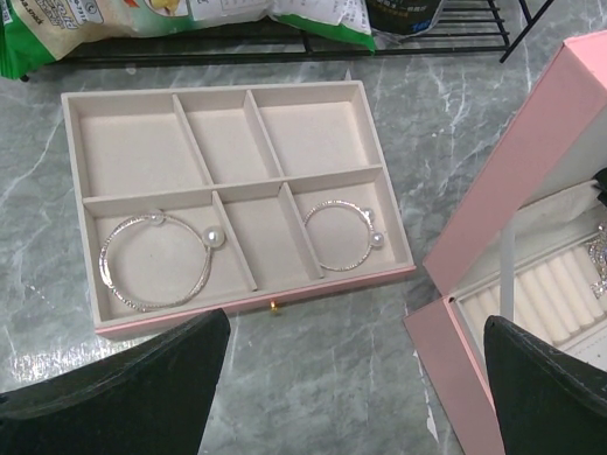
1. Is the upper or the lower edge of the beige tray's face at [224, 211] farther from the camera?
upper
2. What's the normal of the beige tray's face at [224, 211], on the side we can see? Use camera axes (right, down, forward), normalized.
x=0.17, y=-0.33, z=-0.93
